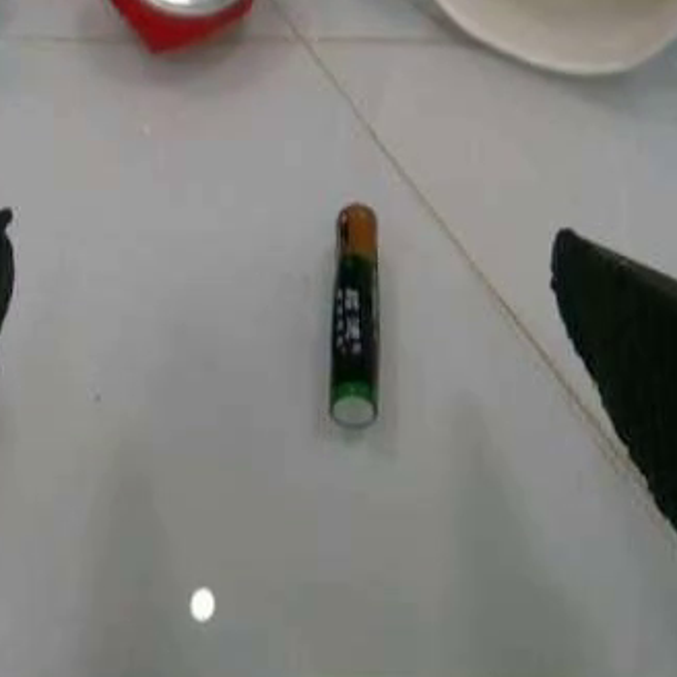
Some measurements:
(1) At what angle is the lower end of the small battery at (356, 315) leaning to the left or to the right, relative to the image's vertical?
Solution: 1° to the left
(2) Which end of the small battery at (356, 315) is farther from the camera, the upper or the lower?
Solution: The upper end
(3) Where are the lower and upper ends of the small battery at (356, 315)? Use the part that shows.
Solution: (353, 427) and (358, 205)
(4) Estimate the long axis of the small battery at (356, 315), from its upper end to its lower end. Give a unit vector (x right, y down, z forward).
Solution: x=-0.04, y=0.78, z=-0.62
